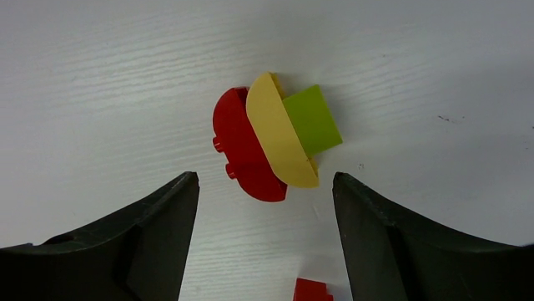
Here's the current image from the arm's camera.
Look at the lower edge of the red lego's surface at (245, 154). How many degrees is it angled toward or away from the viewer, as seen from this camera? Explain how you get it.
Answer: Normal (right, down, forward): [-0.12, 0.22, -0.97]
Result: Away from the viewer by 13°.
